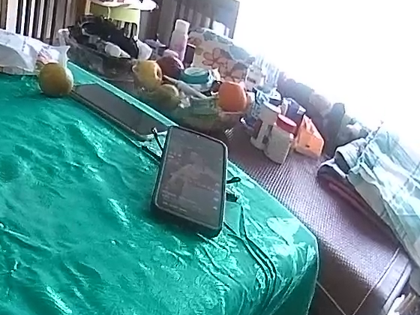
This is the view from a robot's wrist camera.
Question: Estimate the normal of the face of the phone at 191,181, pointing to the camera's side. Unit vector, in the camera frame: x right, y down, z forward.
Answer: [0.32, -0.78, -0.54]

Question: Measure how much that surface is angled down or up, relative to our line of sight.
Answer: Up by 52 degrees.

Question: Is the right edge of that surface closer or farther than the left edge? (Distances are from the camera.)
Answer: Farther.

